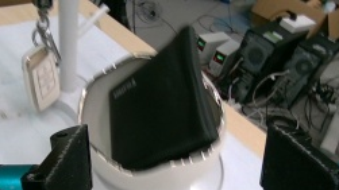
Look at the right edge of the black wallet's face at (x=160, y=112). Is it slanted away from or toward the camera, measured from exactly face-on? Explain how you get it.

Normal (right, down, forward): x=-0.69, y=-0.35, z=-0.63
Result: Toward the camera

